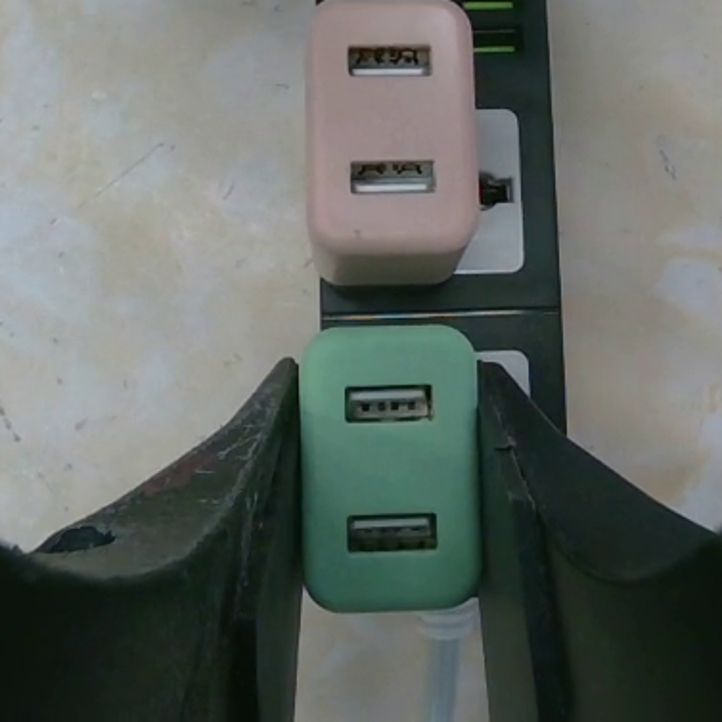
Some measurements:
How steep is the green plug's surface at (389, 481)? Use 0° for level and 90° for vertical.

4°

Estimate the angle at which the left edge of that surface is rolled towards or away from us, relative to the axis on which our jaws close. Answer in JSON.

{"direction": "towards", "degrees": 2}

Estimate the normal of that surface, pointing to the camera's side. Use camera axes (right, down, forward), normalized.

[-0.03, -0.01, -1.00]

